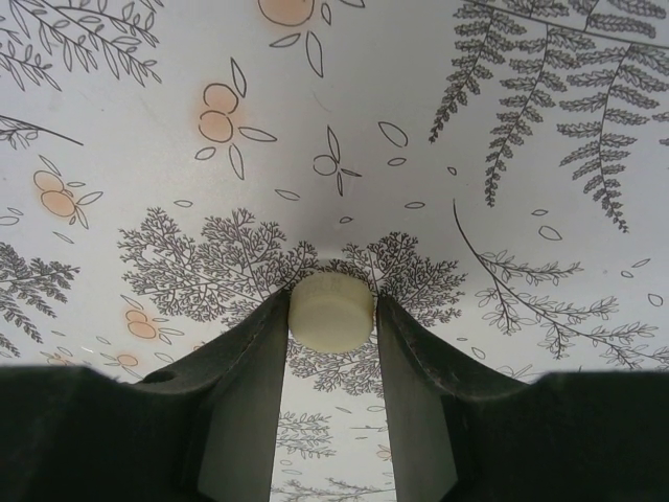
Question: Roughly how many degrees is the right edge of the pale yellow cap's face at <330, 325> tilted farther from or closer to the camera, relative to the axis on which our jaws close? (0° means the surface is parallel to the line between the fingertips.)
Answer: 1° closer to the camera.

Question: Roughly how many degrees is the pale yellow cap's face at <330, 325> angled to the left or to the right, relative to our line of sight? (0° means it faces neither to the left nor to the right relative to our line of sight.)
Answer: 3° to the left.

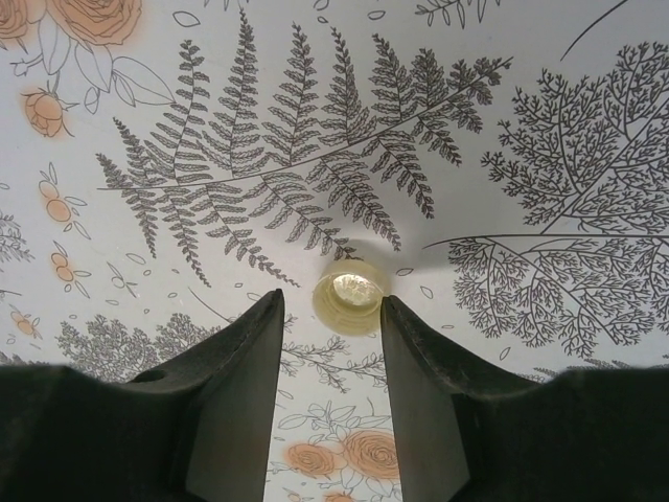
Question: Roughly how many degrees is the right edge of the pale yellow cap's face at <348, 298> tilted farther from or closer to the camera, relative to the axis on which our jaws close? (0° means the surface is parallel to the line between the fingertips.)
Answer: 17° closer to the camera.

